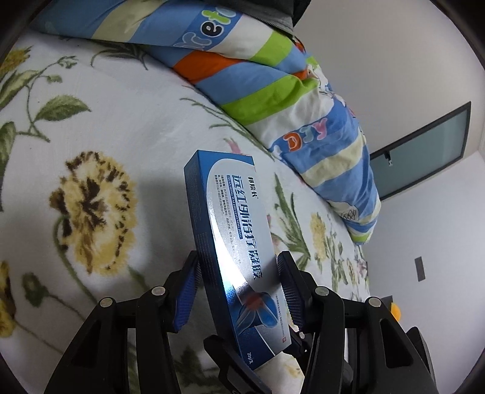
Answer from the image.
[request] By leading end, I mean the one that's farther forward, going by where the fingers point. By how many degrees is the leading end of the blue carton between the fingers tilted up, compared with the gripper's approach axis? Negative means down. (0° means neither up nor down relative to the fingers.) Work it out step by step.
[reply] Ends: upper (211, 147); lower (265, 366)
Axis, lower to upper (right, down, forward): (-0.24, -0.95, 0.20)
Fingers: (-0.02, -0.21, 0.98)
Result: 66
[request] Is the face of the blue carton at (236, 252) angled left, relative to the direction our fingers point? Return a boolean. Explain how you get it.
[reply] Normal (right, down, forward): (0.52, -0.29, -0.80)
Fingers: (-0.02, -0.21, 0.98)
Result: False
